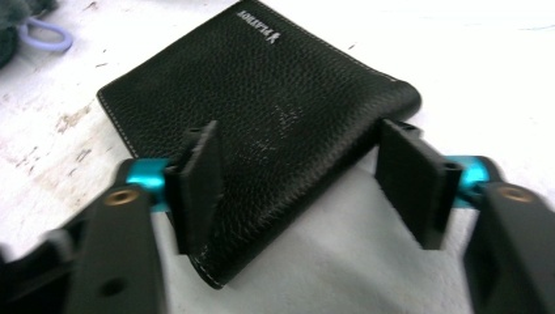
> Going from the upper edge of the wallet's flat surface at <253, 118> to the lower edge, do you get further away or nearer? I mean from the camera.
nearer
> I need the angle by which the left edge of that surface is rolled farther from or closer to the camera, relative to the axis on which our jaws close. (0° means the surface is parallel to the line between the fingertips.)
farther by 14°
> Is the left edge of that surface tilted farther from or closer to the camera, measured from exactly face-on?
farther
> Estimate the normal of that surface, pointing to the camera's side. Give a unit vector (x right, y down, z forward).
[-0.23, -0.46, -0.86]
